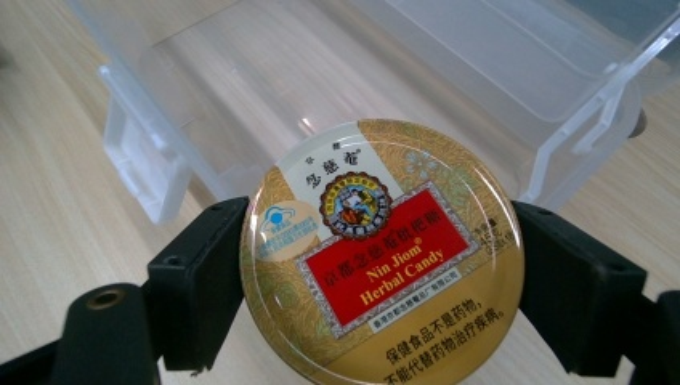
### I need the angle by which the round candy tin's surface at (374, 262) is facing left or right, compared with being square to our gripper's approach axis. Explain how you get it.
Normal (right, down, forward): [-0.04, -0.32, -0.95]
Fingers: [-0.01, -0.31, 0.95]
Result: left by 4 degrees

